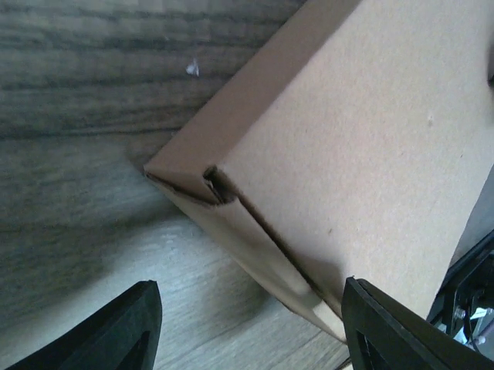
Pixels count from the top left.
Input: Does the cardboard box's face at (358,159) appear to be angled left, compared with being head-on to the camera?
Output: No.
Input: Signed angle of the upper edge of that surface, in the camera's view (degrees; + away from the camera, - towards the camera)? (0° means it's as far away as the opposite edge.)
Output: -5
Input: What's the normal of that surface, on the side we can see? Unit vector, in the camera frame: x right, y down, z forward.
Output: (0.56, 0.11, -0.82)
